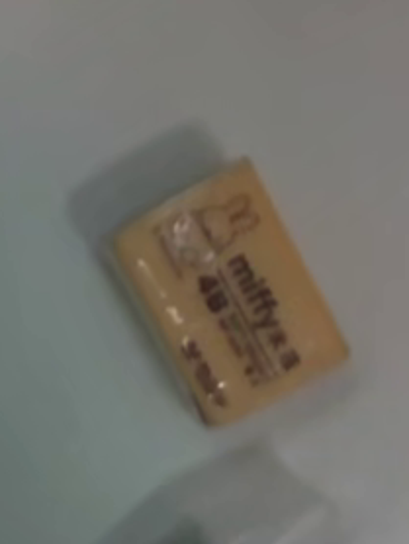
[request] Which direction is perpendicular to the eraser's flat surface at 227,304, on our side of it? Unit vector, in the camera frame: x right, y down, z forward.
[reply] x=0.21, y=-0.06, z=-0.98
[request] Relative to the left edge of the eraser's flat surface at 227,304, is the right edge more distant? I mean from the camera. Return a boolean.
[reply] true
